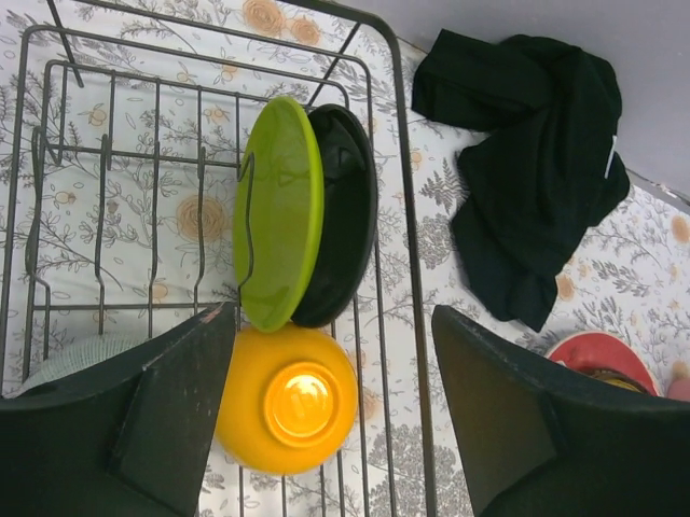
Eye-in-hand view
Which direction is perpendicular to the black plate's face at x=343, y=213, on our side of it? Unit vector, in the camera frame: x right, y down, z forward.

(-0.76, -0.05, -0.65)

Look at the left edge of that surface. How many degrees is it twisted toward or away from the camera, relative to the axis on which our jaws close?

50 deg away

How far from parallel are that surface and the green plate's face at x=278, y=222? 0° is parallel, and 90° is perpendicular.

6 deg

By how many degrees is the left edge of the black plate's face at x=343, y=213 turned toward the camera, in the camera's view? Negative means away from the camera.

-50

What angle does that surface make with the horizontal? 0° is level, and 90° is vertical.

73 deg

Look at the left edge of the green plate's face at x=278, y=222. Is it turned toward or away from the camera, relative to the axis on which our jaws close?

away

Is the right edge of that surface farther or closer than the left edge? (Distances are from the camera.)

closer

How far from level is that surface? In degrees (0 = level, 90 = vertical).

79 deg

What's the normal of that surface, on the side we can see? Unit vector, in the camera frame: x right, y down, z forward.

(-0.82, -0.04, -0.56)

